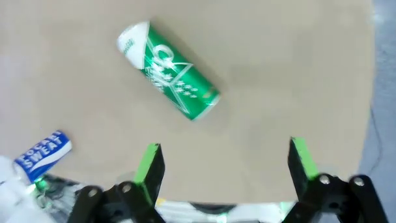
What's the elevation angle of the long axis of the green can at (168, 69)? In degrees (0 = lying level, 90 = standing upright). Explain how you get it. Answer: Ends: right (210, 109); left (126, 28)
Axis, left to right (right, down, forward): x=0.73, y=0.66, z=0.18
Up: x=-0.24, y=0.43, z=-0.87
Result: 3 degrees
